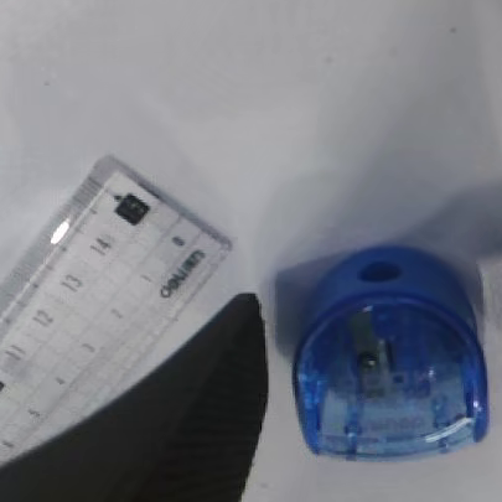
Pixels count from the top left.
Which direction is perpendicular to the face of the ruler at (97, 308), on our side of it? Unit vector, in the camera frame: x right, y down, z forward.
x=-0.21, y=0.44, z=-0.87

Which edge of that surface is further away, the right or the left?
left

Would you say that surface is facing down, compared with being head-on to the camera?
yep

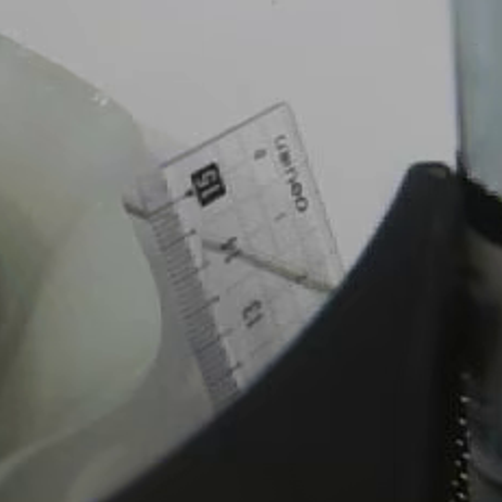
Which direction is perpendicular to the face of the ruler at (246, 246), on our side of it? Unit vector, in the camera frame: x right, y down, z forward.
x=0.68, y=-0.02, z=-0.73

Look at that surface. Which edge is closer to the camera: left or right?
left

